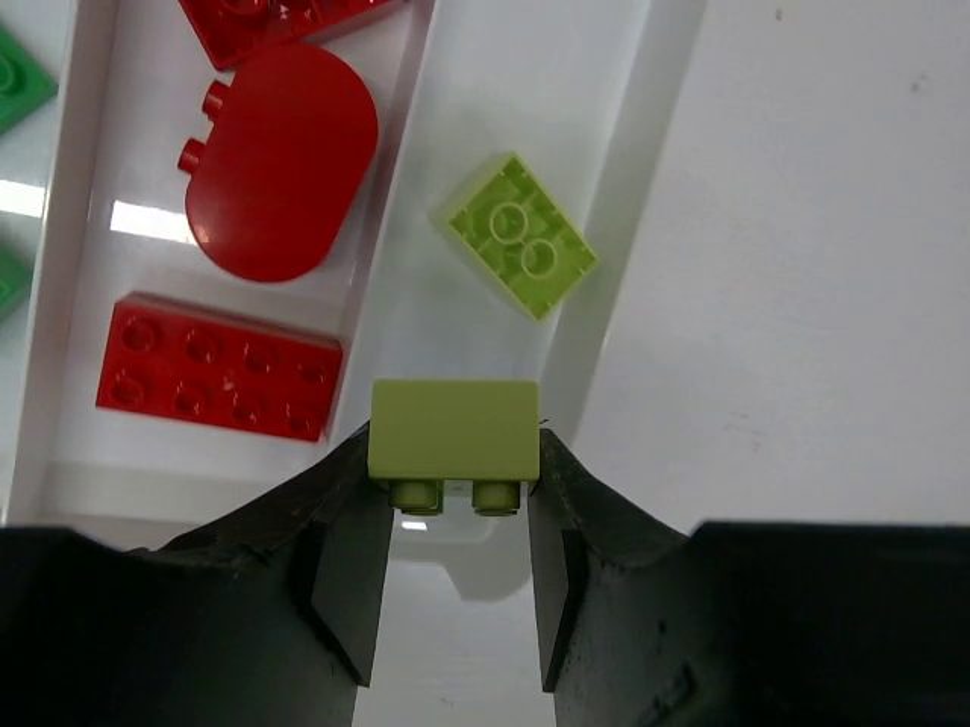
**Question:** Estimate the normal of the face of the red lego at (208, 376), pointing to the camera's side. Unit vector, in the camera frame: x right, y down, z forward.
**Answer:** x=0.33, y=0.20, z=-0.92

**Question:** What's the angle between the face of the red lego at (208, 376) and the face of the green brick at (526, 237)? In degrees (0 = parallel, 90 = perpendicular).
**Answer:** 6 deg.

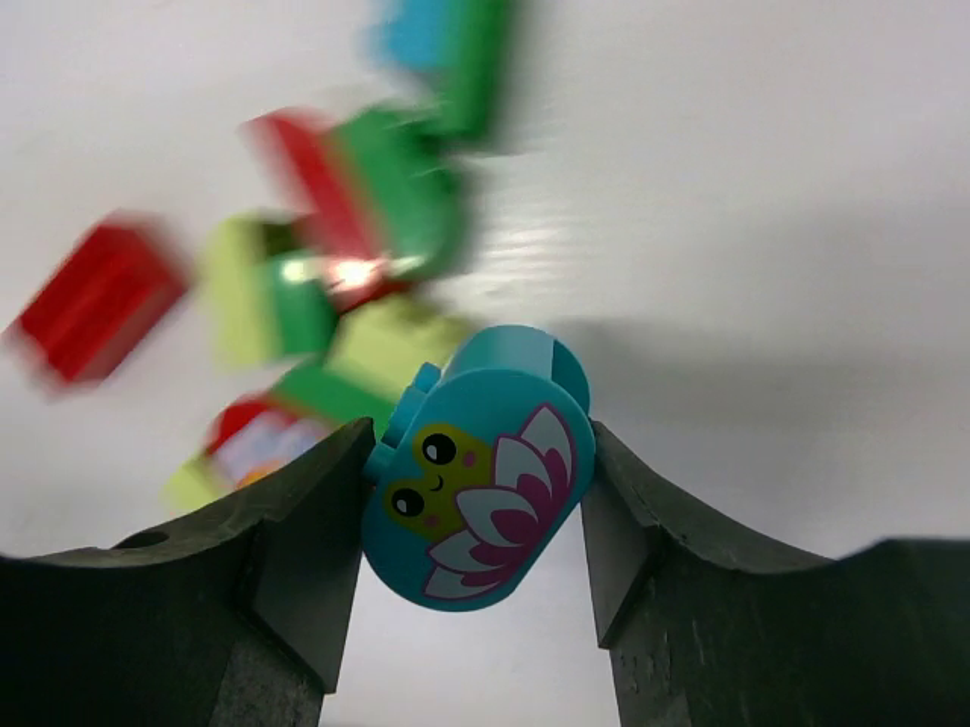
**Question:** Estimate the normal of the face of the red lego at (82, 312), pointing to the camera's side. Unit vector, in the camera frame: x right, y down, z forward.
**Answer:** x=-0.19, y=0.17, z=-0.97

